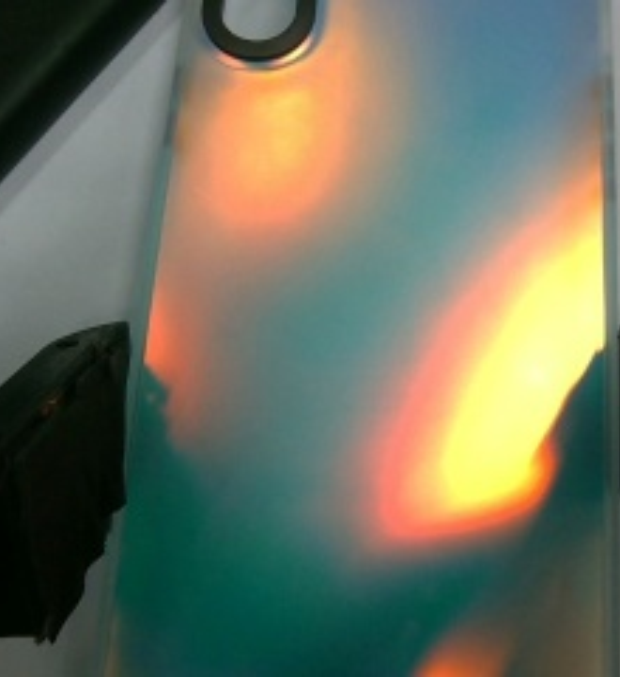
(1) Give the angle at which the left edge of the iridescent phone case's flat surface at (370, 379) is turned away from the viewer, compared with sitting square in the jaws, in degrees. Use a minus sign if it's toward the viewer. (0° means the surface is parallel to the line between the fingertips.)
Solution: 2
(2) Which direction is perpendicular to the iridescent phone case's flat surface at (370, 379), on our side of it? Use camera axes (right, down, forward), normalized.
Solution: [-0.04, -0.17, -0.98]
